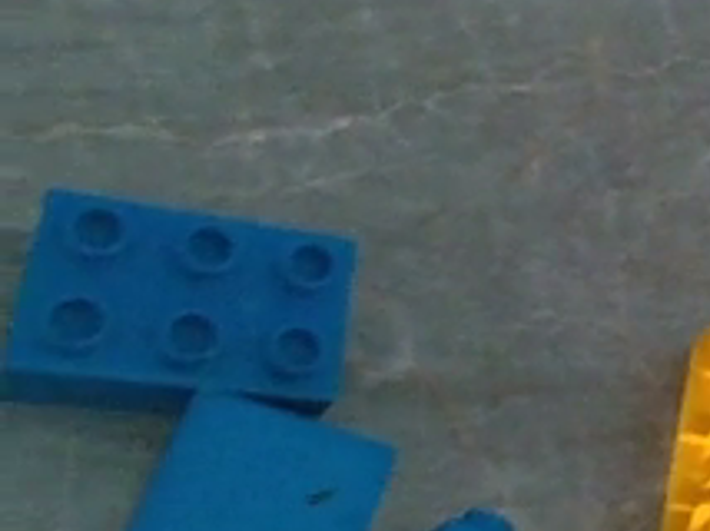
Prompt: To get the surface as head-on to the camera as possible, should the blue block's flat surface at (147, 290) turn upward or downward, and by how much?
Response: Turn it 17° downward

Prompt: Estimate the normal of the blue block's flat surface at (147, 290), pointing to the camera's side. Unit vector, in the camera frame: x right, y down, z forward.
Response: x=0.24, y=-0.31, z=-0.92

